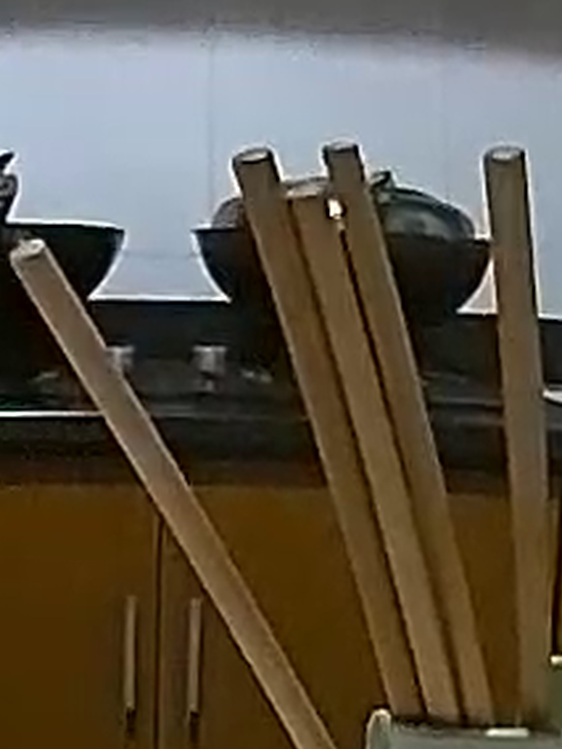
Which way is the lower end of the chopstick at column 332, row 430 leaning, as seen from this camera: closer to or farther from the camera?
farther
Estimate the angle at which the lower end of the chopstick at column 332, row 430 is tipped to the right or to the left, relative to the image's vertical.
right by 15°
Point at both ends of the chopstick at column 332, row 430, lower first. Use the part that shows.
column 406, row 714 and column 250, row 151
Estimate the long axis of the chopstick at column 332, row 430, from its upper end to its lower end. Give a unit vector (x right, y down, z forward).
(0.25, 0.88, 0.41)
